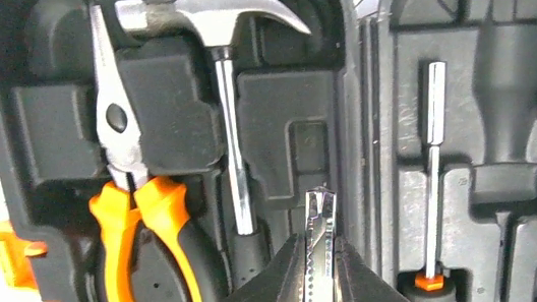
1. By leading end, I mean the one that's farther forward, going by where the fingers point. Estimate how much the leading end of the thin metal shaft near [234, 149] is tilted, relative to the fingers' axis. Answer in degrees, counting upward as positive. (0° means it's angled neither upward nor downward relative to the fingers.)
62
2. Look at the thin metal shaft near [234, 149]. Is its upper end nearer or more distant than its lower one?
nearer
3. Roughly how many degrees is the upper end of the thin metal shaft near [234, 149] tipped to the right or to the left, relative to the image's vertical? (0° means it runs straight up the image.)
left by 7°
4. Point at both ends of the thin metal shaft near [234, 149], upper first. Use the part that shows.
[223, 58] and [245, 235]
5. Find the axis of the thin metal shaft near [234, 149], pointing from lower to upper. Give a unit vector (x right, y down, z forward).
x=-0.08, y=-0.96, z=-0.28
